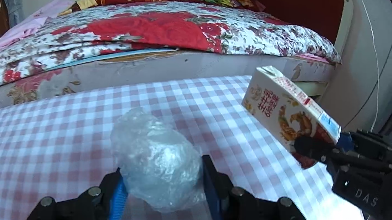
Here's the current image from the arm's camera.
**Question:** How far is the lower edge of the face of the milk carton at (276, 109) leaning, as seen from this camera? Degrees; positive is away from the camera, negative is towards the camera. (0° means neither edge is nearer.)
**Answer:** 18

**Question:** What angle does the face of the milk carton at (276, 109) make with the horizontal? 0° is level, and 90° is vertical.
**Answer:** 87°

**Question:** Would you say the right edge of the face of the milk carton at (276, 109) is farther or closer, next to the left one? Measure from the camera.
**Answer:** closer

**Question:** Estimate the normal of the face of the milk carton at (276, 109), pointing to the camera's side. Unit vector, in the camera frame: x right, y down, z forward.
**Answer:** [-0.78, 0.29, -0.56]

